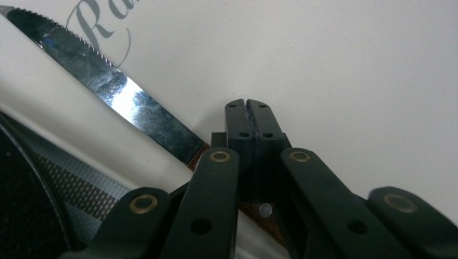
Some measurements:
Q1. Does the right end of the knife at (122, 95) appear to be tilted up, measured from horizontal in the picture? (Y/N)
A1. N

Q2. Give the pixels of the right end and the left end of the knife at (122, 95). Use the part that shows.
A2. (201, 159) and (6, 1)

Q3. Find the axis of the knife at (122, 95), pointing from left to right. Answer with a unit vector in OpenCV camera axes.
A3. [0.77, 0.63, 0.04]

